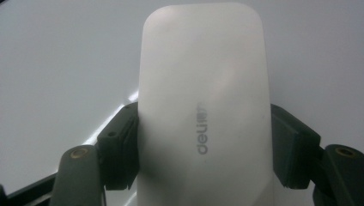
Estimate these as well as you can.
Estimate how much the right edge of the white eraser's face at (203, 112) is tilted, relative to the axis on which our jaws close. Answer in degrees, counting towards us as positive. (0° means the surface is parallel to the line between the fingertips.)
3

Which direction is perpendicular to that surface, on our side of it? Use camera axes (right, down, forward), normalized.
[-0.05, -0.16, -0.99]

